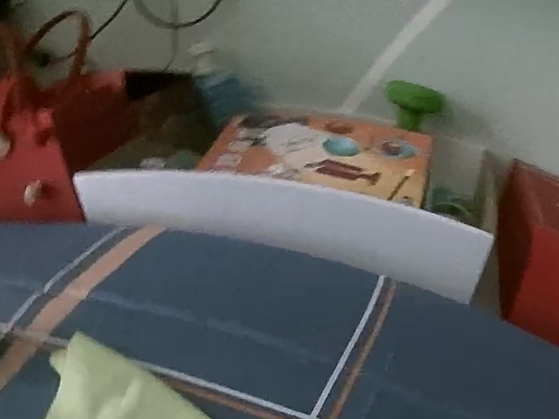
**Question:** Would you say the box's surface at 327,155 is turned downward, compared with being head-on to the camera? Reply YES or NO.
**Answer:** NO

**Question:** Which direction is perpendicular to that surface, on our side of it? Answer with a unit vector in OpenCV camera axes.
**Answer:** x=-0.13, y=-0.74, z=-0.65

